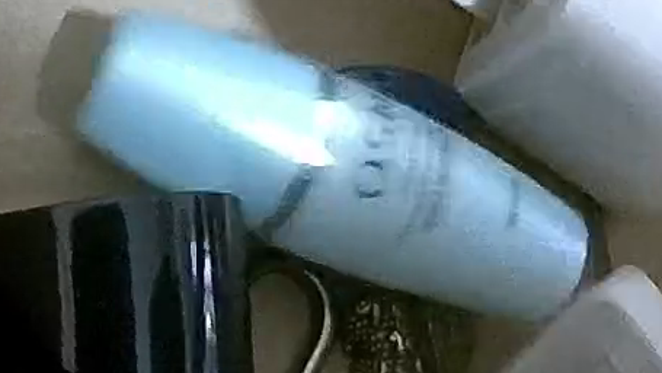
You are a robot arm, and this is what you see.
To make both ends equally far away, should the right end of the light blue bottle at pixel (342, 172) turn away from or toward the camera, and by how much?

Turn it 26 degrees toward the camera

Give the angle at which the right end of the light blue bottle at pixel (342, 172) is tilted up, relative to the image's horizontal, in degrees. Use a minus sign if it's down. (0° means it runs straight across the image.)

-25

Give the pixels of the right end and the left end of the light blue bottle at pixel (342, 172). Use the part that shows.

(577, 286) and (99, 60)

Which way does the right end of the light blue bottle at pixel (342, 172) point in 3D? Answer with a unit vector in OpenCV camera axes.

[0.84, 0.38, 0.39]

